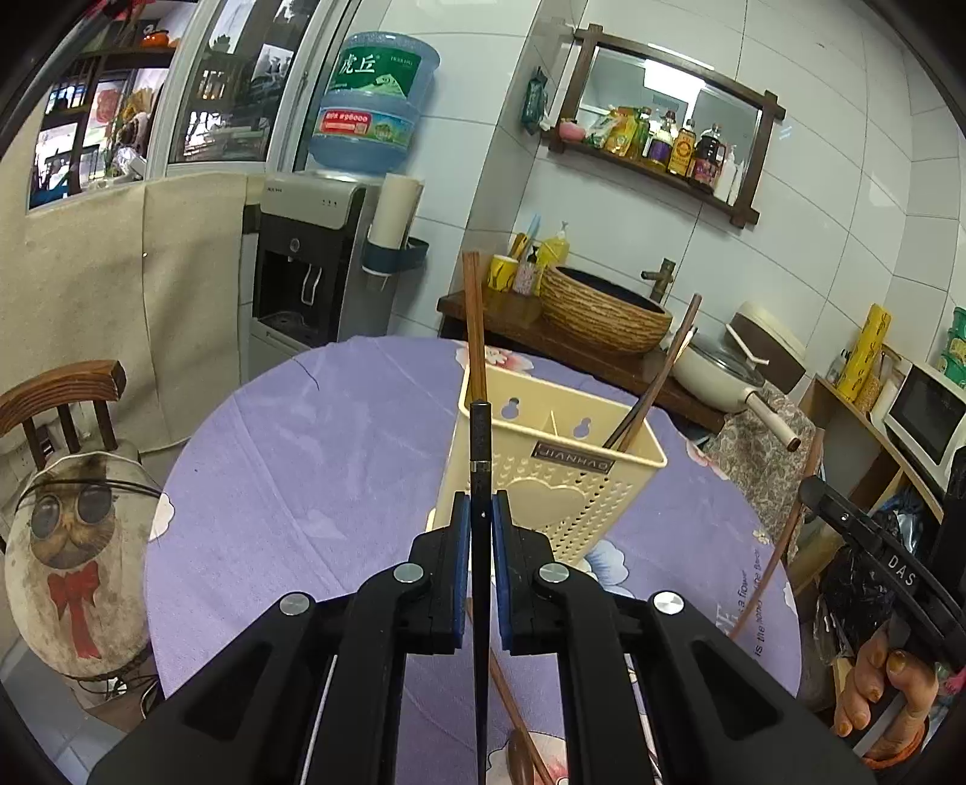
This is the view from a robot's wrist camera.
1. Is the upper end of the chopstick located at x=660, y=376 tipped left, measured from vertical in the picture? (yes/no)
No
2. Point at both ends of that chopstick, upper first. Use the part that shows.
x=701, y=295 and x=614, y=454
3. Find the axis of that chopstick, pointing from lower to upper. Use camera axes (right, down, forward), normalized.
(0.53, -0.85, -0.05)
